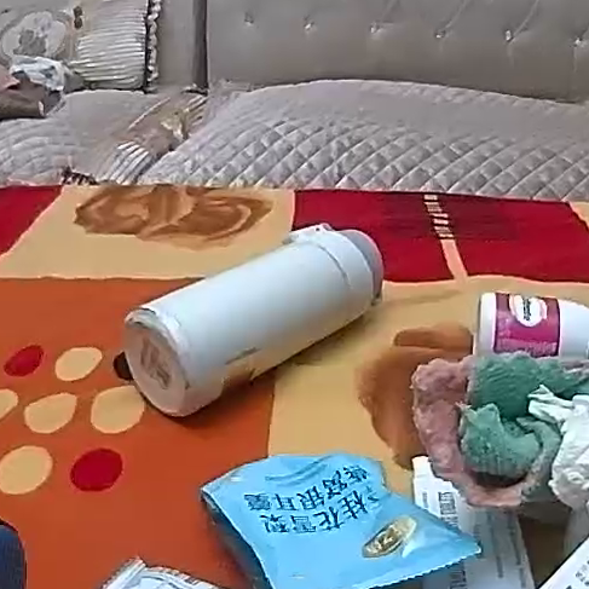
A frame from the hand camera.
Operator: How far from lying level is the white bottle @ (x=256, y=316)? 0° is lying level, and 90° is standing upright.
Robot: 1°
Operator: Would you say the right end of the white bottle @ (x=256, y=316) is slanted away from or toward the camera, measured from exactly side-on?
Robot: Away from the camera
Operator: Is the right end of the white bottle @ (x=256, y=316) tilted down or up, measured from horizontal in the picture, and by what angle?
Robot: 29° up
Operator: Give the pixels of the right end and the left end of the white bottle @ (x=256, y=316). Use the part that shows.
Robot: (x=377, y=250) and (x=135, y=383)
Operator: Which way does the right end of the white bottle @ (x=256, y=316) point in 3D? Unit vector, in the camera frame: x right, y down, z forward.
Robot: x=0.68, y=-0.37, z=0.63
